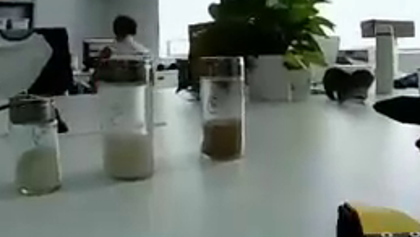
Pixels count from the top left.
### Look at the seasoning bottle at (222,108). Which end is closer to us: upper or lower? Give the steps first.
Ends: upper (221,57); lower (221,159)
Axis, lower to upper (right, down, forward): x=-0.01, y=-0.98, z=-0.18
Result: upper

